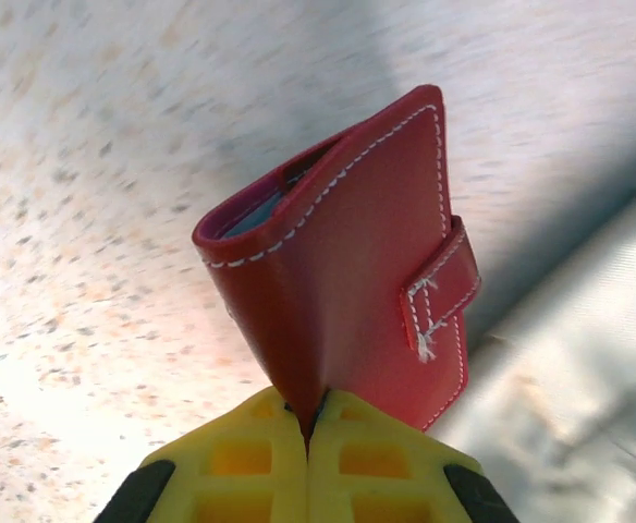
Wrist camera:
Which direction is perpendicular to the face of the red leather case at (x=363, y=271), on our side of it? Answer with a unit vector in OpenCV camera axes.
x=0.75, y=0.17, z=-0.64
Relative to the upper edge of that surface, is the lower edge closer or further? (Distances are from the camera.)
further
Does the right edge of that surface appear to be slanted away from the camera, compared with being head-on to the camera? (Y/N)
Y
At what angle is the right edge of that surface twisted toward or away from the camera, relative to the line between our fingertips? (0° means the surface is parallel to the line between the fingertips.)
away from the camera by 48 deg
